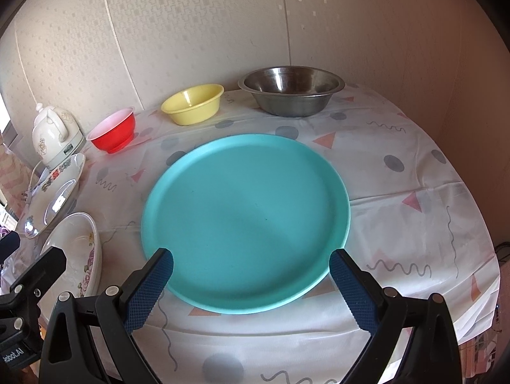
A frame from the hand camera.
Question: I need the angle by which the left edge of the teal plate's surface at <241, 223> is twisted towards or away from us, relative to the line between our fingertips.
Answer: away by 8 degrees

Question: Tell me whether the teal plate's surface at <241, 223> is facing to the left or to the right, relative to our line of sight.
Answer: left

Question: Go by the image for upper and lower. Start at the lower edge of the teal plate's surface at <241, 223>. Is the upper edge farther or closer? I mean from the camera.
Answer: farther

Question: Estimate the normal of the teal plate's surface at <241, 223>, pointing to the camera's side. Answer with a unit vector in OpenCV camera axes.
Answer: (-0.12, -0.63, -0.77)

